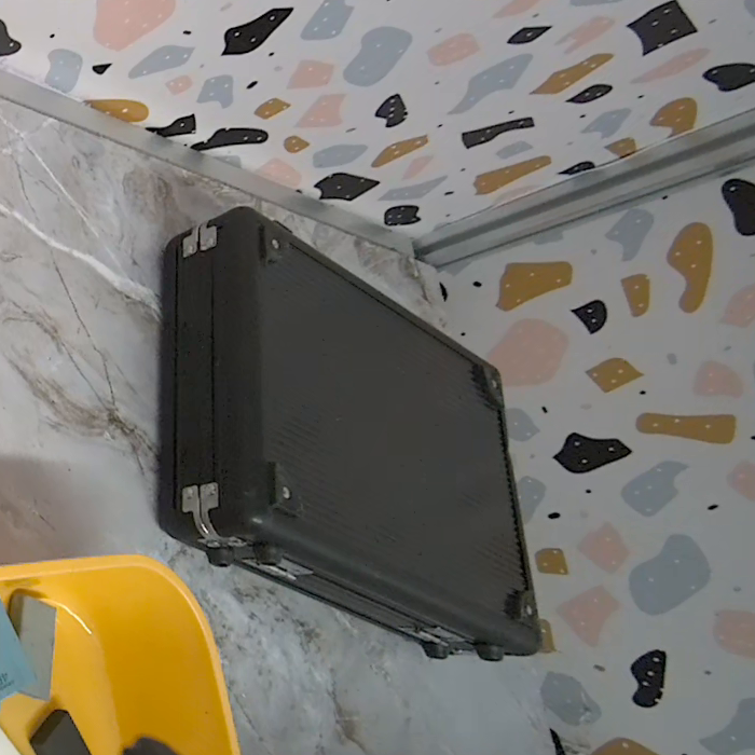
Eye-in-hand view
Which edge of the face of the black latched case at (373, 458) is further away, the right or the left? Right
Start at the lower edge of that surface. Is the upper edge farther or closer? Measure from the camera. Farther
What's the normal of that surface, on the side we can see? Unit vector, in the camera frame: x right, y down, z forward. (0.88, -0.24, -0.40)
